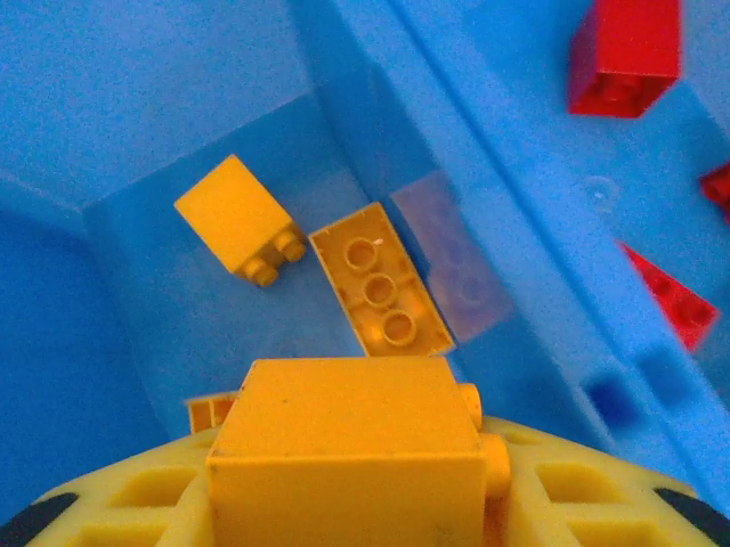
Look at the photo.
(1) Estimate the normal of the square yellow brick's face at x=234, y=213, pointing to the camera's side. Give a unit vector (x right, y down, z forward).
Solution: x=-0.06, y=-0.18, z=-0.98
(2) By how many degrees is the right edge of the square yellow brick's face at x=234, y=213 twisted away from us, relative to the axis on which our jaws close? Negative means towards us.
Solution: -4
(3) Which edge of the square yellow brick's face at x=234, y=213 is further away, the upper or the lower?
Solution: The upper edge
